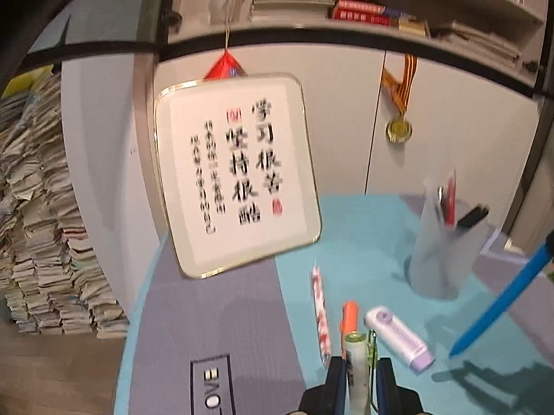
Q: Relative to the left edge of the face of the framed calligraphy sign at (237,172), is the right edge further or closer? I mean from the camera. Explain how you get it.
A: Normal (right, down, forward): x=0.29, y=-0.04, z=-0.96
Result: Further
